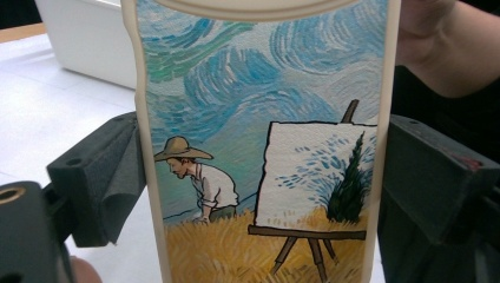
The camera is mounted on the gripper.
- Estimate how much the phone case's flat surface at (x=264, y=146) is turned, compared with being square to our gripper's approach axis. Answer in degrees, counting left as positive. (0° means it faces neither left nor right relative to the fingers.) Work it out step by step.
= Normal (right, down, forward): [0.05, 0.24, -0.97]
Fingers: [0.00, -0.30, 0.95]
Result: -3
